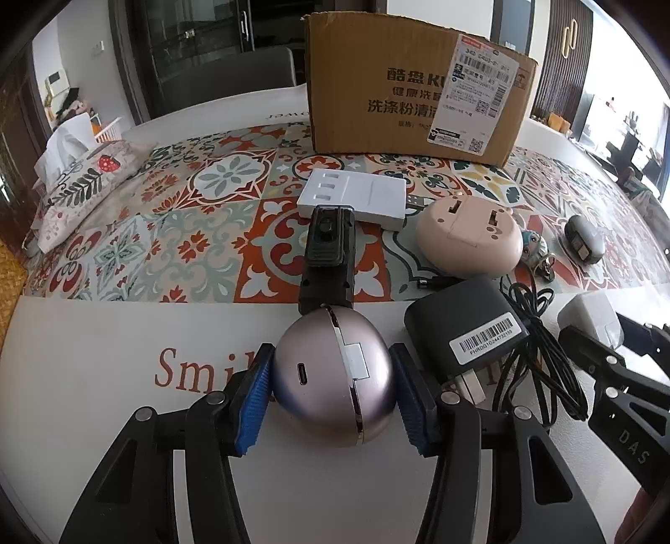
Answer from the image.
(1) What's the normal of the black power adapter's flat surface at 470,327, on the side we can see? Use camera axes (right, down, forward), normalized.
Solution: (-0.14, -0.65, -0.75)
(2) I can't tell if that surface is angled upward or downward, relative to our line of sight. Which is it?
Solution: Up
